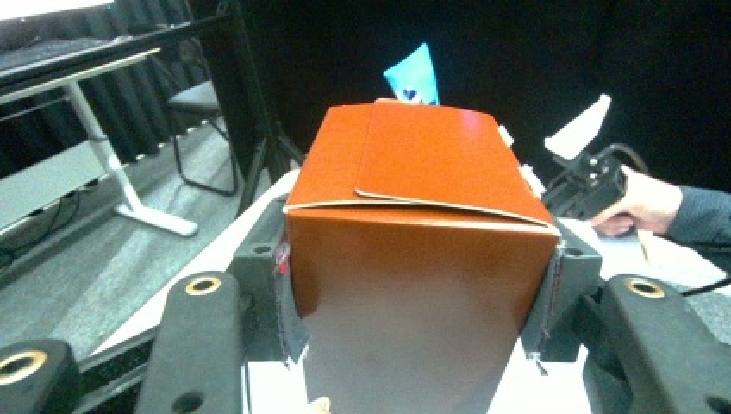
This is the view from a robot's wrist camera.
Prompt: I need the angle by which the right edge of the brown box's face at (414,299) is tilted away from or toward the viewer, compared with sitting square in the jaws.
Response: Toward the viewer by 2°.

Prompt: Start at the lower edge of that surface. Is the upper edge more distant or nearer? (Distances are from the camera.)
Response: Nearer.

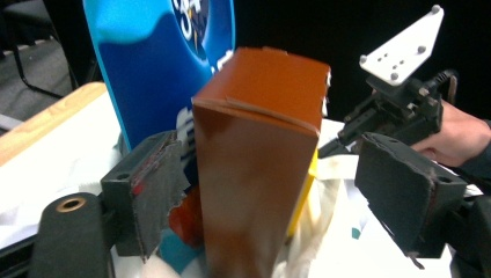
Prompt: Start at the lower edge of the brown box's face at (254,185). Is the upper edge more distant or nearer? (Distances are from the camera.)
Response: Nearer.

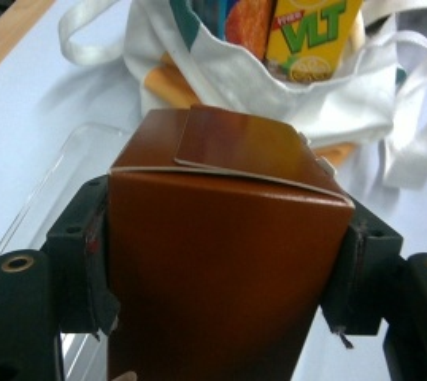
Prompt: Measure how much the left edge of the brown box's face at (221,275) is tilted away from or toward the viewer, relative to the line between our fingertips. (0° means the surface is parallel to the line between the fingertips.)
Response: Away from the viewer by 3°.

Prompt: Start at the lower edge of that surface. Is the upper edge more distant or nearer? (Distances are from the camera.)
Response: Nearer.

